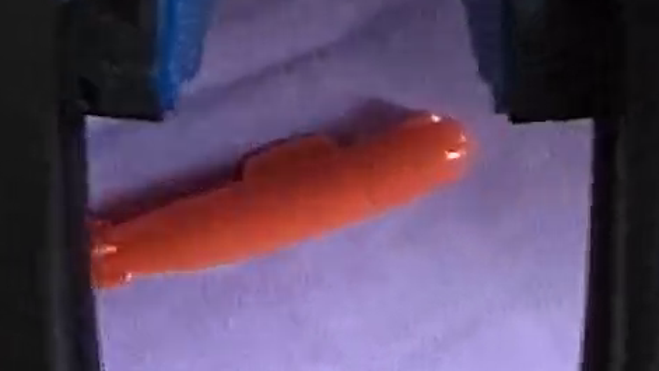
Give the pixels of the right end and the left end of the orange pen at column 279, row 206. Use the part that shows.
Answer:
column 467, row 132 and column 84, row 259
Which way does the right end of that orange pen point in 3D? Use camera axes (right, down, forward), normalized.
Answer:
[0.92, -0.38, -0.07]
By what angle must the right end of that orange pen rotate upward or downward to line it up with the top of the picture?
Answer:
Turn it 18 degrees down.
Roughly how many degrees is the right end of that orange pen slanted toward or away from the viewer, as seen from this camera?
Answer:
8 degrees toward.
